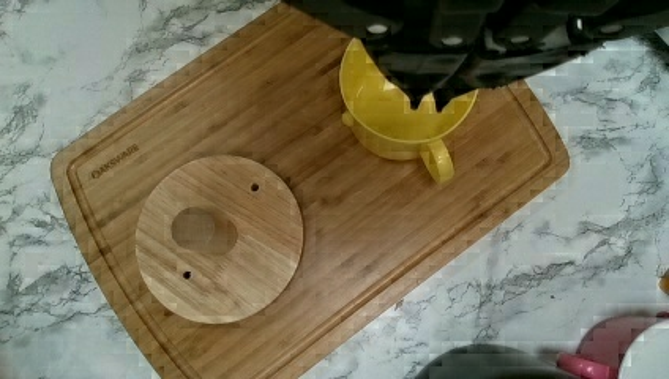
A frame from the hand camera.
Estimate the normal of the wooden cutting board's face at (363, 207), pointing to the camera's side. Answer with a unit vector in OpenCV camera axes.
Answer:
x=-0.04, y=-0.19, z=-0.98
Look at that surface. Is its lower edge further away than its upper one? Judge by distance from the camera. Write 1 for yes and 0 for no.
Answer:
0
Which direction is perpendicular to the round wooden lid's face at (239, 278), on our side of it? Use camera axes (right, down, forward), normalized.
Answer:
x=-0.05, y=-0.20, z=-0.98
